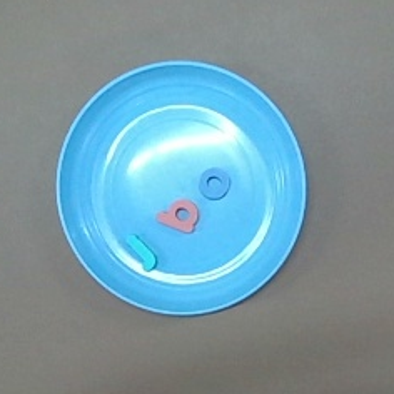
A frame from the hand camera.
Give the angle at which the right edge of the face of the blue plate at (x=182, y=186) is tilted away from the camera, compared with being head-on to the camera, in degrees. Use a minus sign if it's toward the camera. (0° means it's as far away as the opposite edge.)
-3
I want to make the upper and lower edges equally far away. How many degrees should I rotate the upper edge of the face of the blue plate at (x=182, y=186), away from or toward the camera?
turn it 2° toward the camera
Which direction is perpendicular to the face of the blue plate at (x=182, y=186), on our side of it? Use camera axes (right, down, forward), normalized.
(-0.03, -0.02, -1.00)
